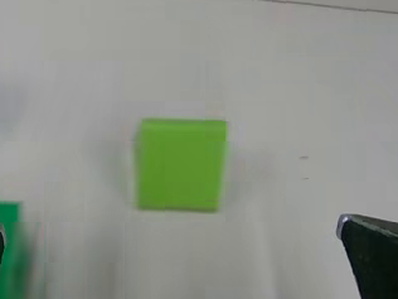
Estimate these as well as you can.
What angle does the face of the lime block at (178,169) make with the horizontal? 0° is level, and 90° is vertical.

80°.

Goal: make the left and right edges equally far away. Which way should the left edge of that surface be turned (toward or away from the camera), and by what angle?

Turn it away from the camera by 4°.

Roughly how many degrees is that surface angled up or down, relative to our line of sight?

Down by 37°.

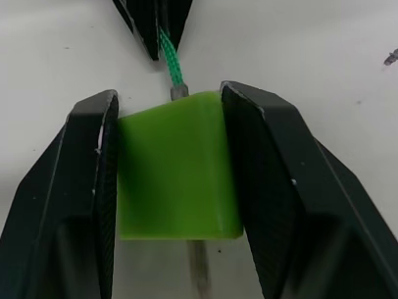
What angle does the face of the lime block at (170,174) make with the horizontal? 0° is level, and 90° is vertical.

40°.

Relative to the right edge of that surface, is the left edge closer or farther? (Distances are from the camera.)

Farther.

